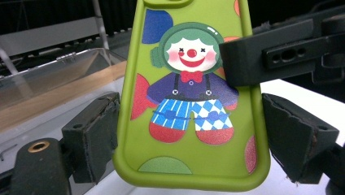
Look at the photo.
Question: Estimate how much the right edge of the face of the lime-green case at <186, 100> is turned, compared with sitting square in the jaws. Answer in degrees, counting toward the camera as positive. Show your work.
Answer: Normal (right, down, forward): [-0.05, -0.35, -0.94]
Line between the fingertips: [1.00, 0.00, 0.00]
Result: 3

